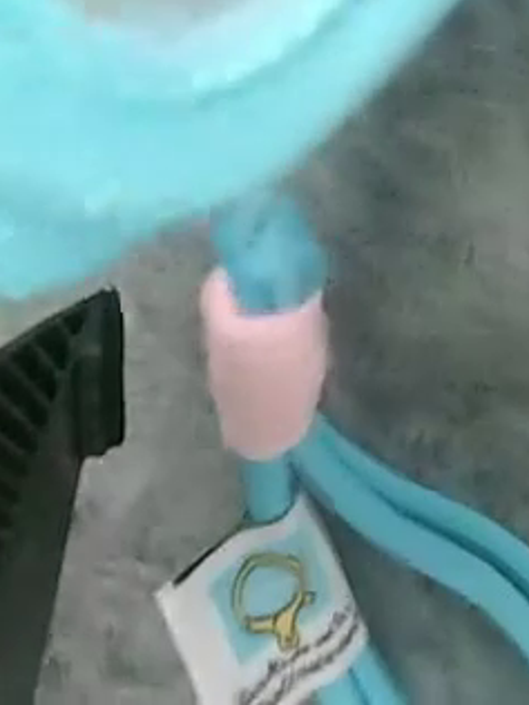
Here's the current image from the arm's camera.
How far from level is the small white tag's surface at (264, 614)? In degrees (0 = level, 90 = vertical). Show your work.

Normal (right, down, forward): (0.15, 0.15, -0.98)
Up: (0.15, 0.16, -0.98)
Result: 1 deg.

